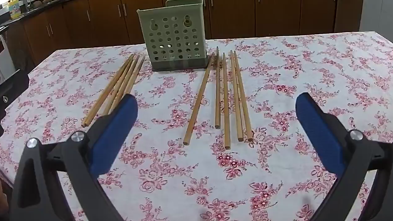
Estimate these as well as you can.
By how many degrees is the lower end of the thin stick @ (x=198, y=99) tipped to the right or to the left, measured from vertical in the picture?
Left by 17°.

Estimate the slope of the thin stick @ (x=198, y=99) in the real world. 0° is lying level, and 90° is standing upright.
1°.

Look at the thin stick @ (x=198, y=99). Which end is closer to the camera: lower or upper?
Lower.

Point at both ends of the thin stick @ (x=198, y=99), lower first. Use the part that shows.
(x=185, y=144) and (x=212, y=54)

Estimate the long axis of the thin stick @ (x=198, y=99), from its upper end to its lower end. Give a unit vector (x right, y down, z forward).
[-0.21, 0.71, -0.67]

